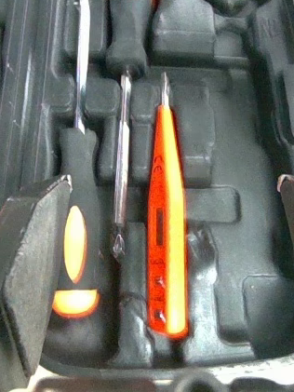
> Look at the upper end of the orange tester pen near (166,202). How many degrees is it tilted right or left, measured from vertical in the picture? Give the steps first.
Ends: upper (165,73); lower (168,339)
Result: 1° left.
